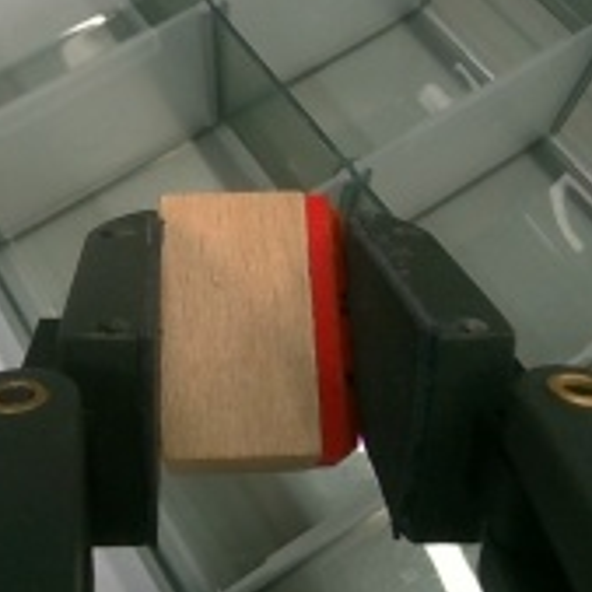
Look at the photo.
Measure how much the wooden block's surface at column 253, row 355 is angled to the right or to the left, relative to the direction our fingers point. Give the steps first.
Normal (right, down, forward): (0.12, -0.27, -0.95)
Fingers: (-0.12, -0.31, 0.94)
Result: 0°
